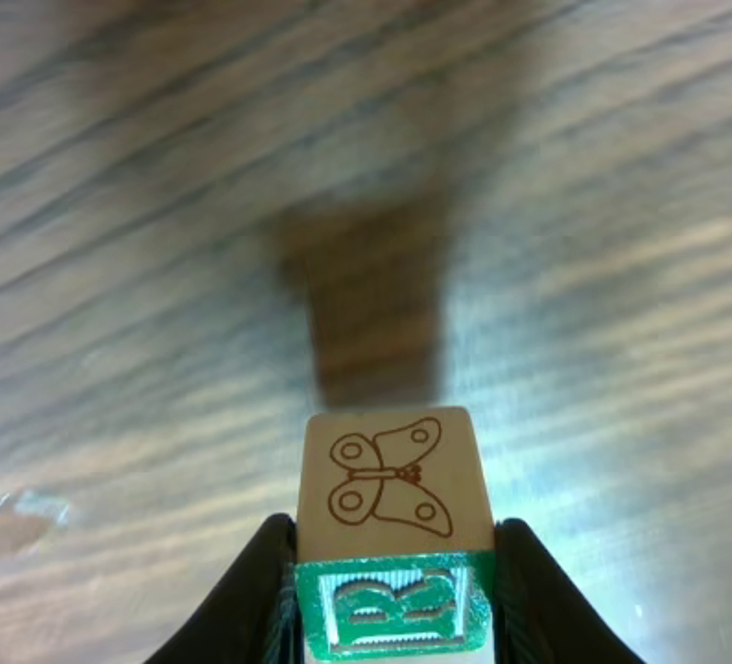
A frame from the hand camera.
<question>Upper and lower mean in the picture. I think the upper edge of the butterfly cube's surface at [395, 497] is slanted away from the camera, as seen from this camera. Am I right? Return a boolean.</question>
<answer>True</answer>
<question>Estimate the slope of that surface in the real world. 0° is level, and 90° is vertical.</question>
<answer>89°.</answer>
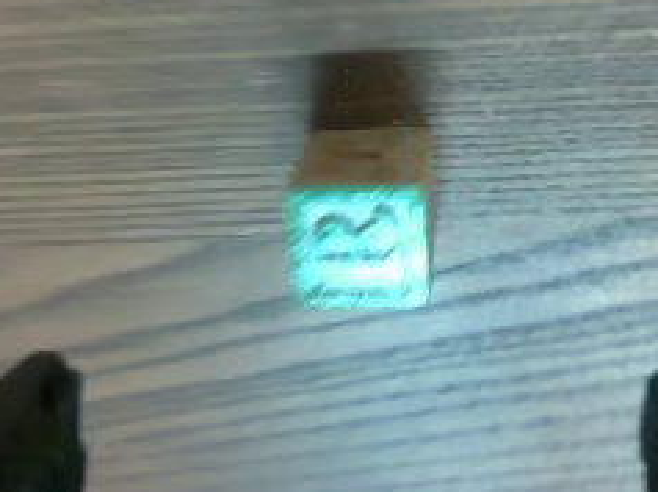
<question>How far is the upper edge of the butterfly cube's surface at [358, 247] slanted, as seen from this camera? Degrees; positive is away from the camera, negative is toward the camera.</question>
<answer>-31</answer>
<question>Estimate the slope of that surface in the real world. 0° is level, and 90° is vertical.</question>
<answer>5°.</answer>
